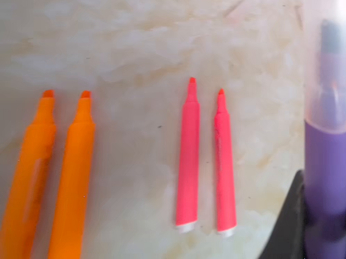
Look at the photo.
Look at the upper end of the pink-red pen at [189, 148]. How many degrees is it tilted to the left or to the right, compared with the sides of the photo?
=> 2 degrees to the right
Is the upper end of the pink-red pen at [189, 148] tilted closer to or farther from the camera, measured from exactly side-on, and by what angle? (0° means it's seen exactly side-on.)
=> 8 degrees farther from the camera
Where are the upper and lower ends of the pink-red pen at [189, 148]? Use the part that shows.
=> [192, 77] and [185, 232]
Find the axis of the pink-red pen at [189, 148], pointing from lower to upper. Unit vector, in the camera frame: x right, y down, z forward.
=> (-0.01, -0.98, 0.20)
